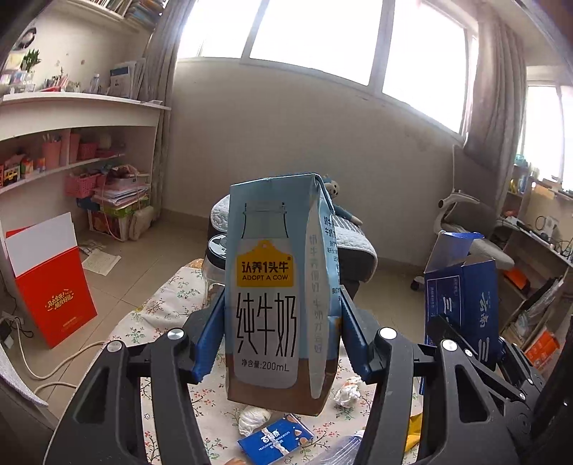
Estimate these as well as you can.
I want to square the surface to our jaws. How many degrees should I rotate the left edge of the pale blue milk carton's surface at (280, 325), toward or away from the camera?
turn it toward the camera by 12 degrees
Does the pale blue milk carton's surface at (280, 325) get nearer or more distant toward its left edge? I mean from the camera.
more distant
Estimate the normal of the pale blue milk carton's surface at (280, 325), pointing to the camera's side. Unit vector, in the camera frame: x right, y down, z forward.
x=-0.17, y=-0.28, z=-0.95
